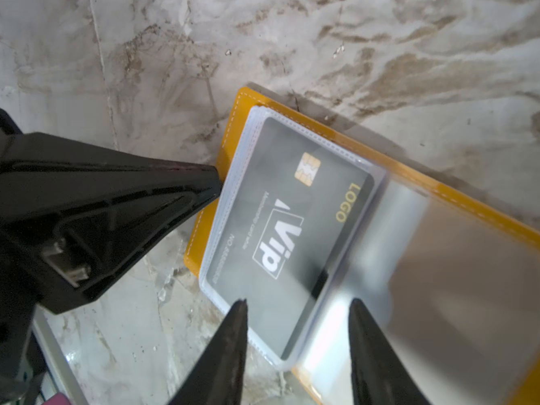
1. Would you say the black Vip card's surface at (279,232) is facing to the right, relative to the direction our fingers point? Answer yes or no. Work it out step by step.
Normal (right, down, forward): x=-0.56, y=0.14, z=-0.82
Fingers: x=0.08, y=-0.58, z=0.81
Result: no
